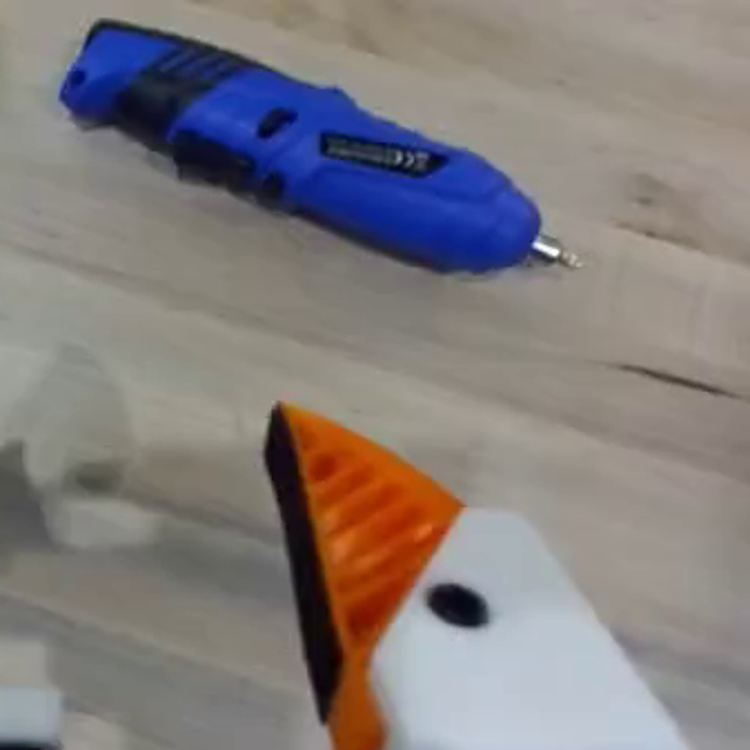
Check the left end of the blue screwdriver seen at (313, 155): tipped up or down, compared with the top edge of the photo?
Up.
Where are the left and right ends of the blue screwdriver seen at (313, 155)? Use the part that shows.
(76, 50) and (574, 272)
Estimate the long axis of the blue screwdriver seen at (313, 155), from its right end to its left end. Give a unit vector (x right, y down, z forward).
x=-0.87, y=-0.45, z=-0.21
